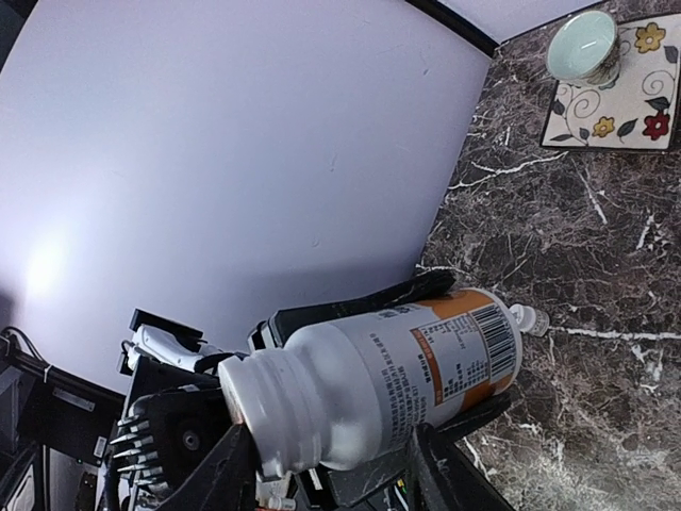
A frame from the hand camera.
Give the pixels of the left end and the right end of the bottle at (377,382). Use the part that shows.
(232,426) and (517,324)

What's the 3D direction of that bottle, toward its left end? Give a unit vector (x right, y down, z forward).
x=-0.89, y=0.16, z=-0.42

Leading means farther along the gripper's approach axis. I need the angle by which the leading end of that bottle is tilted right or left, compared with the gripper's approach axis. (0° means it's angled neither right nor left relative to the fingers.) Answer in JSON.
{"direction": "right", "degrees": 64}

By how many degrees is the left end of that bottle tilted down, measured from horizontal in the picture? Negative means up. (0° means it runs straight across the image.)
20

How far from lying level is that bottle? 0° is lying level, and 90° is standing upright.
60 degrees

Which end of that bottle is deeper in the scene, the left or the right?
the right end

